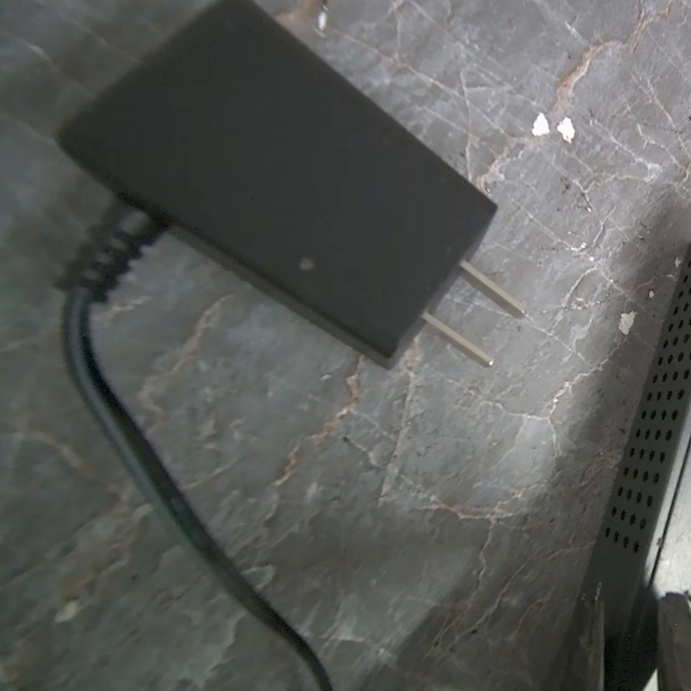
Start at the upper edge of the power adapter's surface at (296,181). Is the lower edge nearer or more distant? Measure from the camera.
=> Nearer
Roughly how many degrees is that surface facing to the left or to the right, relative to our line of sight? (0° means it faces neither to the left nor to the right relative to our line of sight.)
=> Left by 7 degrees
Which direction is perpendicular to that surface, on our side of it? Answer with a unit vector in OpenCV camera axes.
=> [-0.07, -0.15, -0.99]
